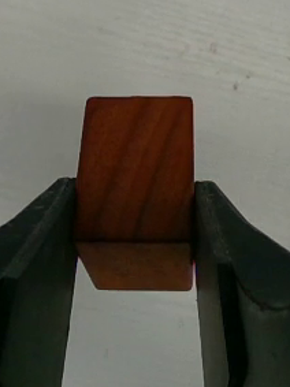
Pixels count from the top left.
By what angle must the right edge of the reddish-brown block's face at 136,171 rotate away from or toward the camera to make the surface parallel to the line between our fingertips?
turn it 6° away from the camera
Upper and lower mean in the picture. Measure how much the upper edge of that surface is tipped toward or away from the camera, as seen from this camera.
19° away
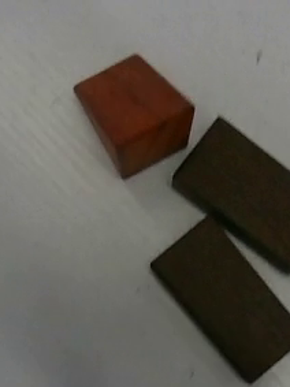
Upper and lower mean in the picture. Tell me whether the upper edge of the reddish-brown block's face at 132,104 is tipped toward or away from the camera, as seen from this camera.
away
